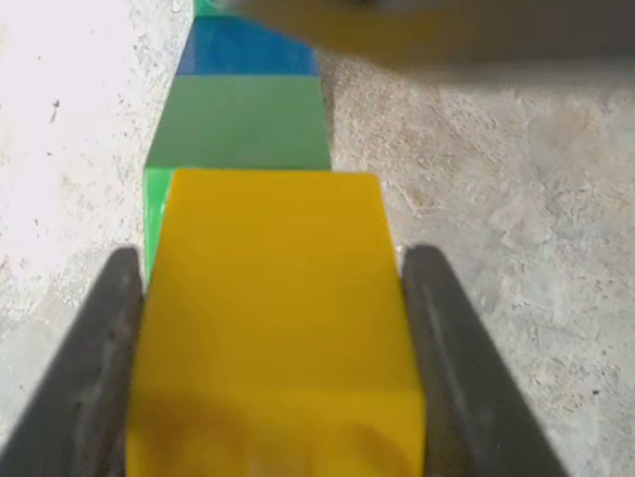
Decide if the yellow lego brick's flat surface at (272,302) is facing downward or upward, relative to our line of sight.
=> up
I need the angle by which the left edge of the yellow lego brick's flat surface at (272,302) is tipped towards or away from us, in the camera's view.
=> away by 3 deg
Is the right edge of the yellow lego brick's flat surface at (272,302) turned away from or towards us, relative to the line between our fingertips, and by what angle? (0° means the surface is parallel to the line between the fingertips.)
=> towards by 2 deg
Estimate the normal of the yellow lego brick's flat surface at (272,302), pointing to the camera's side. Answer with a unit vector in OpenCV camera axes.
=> x=-0.01, y=-0.78, z=-0.63
